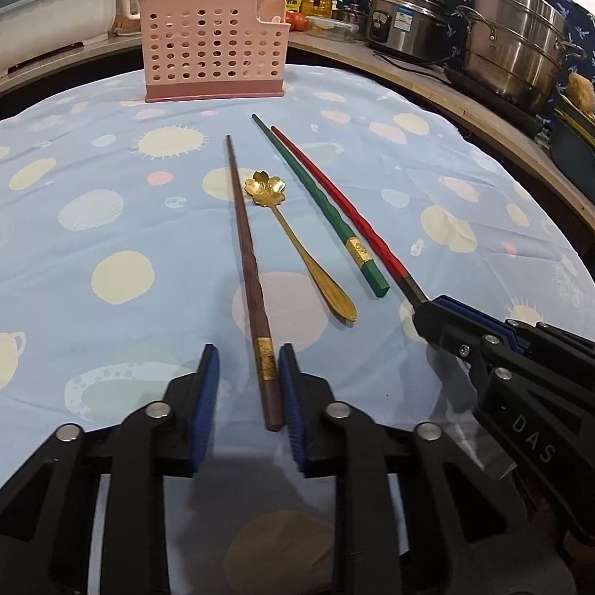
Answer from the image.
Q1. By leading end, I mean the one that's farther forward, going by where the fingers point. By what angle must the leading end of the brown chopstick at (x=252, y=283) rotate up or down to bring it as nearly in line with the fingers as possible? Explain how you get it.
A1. Ends: upper (x=228, y=135); lower (x=276, y=430)
Axis, lower to upper (right, down, forward): x=-0.21, y=-0.81, z=0.55
Fingers: x=-0.17, y=-0.34, z=0.93
Result: Turn it down by 35 deg.

